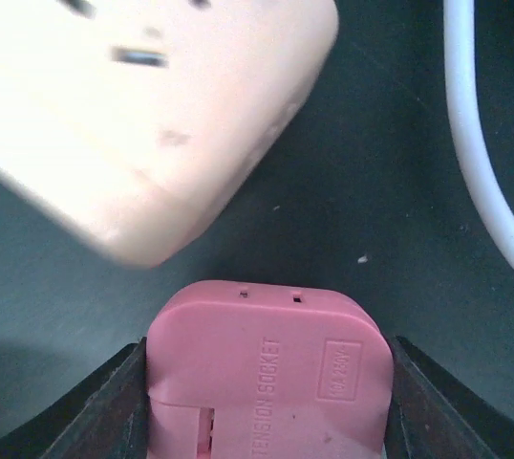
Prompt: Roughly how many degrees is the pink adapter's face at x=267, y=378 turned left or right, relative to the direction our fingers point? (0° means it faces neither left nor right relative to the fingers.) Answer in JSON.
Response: {"direction": "right", "degrees": 1}

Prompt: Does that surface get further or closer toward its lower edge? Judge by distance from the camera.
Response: further

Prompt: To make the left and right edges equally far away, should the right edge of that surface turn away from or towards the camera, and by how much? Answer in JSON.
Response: {"turn": "towards", "degrees": 2}

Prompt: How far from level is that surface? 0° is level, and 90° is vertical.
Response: 1°

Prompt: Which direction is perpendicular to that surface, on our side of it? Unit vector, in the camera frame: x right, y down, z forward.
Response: [0.01, 0.10, -0.99]

